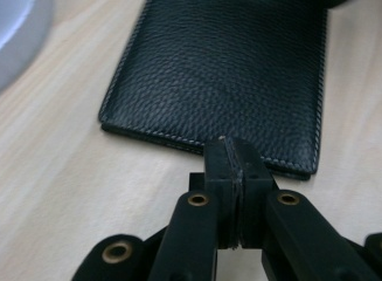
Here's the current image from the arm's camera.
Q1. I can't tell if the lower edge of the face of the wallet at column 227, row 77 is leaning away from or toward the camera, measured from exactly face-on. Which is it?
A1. Toward the camera

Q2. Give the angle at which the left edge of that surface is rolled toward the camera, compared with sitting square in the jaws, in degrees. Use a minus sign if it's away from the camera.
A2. 1

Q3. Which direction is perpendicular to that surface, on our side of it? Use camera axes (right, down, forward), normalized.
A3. x=-0.03, y=-0.36, z=-0.93

